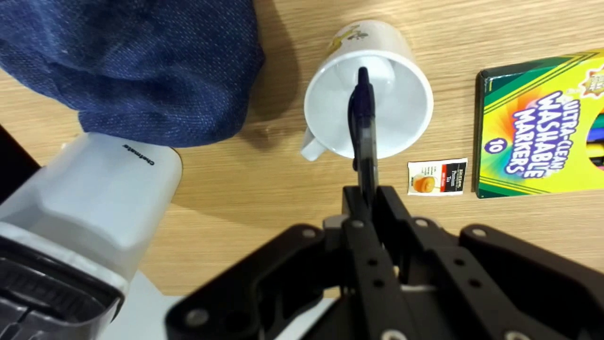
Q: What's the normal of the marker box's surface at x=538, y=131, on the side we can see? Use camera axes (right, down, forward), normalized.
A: [-0.12, 0.67, -0.73]
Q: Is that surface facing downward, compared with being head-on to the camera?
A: Yes
